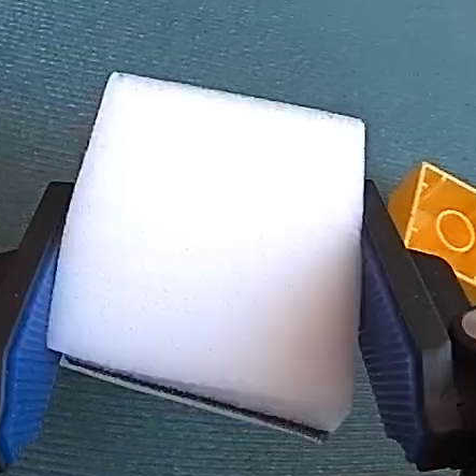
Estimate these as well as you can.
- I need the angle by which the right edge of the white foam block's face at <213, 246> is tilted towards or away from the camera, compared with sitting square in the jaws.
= away from the camera by 10 deg
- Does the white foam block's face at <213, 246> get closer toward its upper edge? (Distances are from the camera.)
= no
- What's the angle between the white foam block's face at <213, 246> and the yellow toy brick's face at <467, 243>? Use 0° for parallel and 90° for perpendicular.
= 8 deg
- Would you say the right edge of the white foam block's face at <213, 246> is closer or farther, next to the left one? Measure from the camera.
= farther
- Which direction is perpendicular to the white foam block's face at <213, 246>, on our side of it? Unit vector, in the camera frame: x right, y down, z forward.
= (0.22, -0.28, -0.93)
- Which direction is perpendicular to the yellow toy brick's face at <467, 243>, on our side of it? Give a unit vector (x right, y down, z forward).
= (0.33, -0.36, -0.87)
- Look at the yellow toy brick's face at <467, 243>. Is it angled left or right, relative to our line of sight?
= right
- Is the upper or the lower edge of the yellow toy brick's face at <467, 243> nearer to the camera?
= the lower edge
